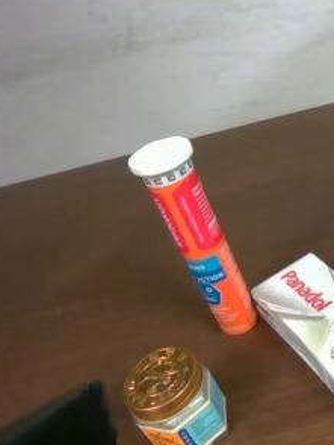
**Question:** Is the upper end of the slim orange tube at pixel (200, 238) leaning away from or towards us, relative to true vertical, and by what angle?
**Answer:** 3 degrees towards us

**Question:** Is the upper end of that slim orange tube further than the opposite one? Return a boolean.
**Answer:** false

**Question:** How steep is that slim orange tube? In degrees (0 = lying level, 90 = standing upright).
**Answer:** 87 degrees

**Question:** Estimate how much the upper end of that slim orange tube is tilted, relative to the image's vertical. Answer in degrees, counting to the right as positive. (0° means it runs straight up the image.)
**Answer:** -27

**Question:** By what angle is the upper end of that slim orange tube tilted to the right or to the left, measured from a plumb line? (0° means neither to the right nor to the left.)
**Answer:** 1 degree to the left

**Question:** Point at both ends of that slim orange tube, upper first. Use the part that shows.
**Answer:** (151, 142) and (248, 329)

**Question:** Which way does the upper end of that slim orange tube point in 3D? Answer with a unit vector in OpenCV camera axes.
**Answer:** x=-0.39, y=-0.75, z=-0.53

